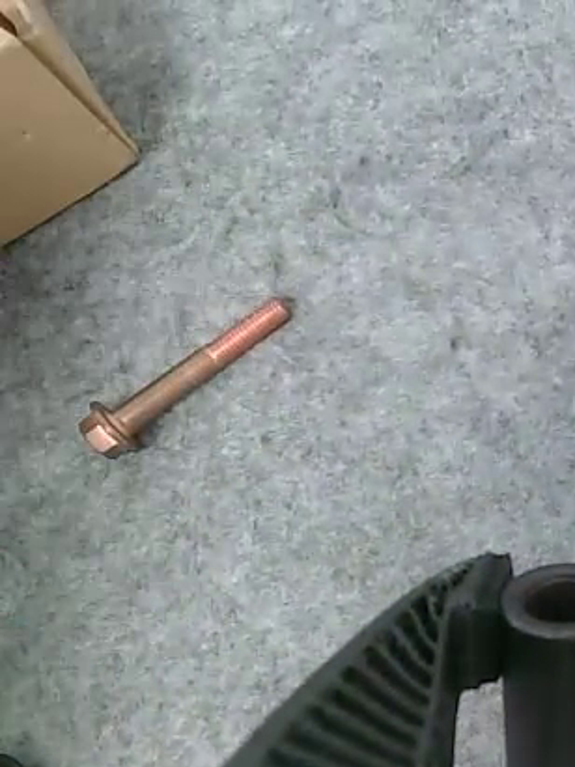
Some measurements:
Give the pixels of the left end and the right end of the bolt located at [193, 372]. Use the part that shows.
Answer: [91, 446] and [287, 303]
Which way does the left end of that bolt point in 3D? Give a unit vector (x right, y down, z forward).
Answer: x=-0.78, y=0.63, z=0.01
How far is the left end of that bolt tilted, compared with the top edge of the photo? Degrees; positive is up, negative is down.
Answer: -36
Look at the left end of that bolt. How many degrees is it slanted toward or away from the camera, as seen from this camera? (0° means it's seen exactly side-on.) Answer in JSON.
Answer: {"direction": "away", "degrees": 4}
